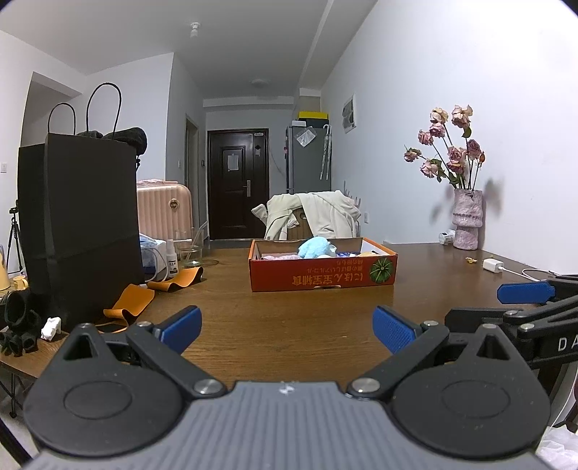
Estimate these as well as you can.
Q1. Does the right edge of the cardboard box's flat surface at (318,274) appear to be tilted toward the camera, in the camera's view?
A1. No

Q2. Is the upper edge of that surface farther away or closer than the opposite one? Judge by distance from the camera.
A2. Closer

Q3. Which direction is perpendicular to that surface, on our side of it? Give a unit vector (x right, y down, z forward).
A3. [0.09, 0.21, -0.97]

